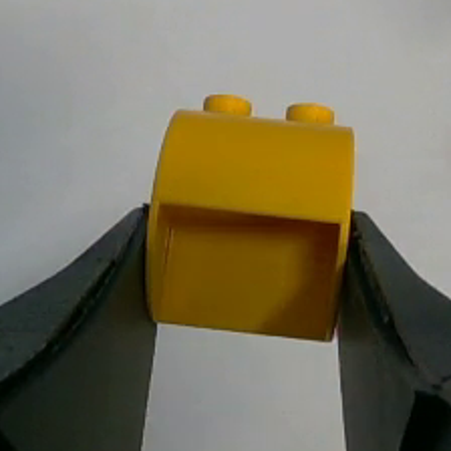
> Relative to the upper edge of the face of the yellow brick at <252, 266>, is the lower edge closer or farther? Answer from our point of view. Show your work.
Normal (right, down, forward): x=-0.12, y=0.27, z=-0.96
Result: farther
